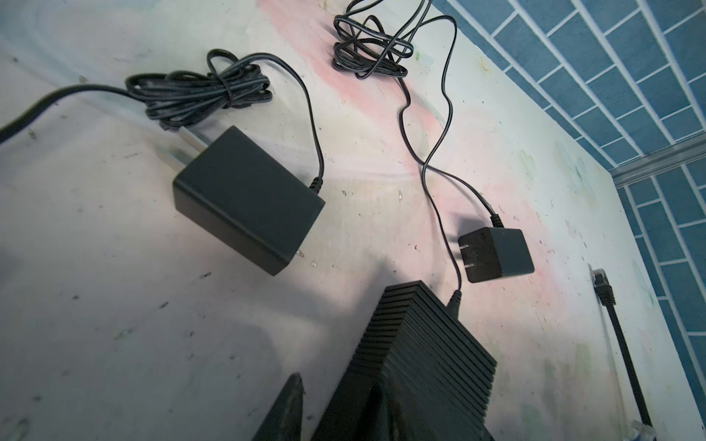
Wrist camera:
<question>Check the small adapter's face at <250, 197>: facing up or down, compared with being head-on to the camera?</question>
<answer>up</answer>
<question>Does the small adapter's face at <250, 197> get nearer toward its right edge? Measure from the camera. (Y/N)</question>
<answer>N</answer>
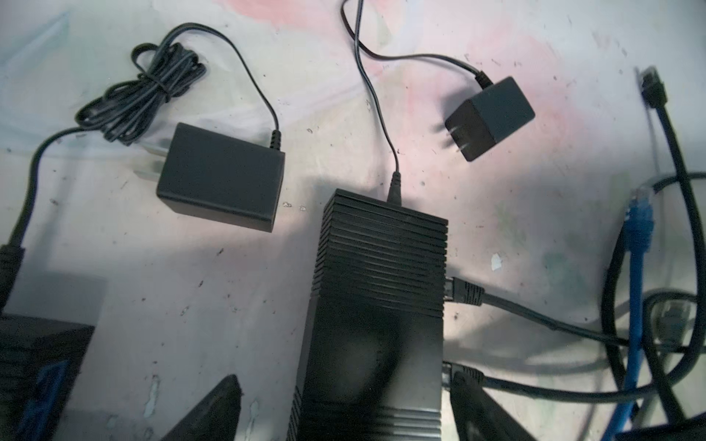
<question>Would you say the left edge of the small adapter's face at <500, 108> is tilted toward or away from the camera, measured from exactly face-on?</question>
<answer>toward the camera</answer>
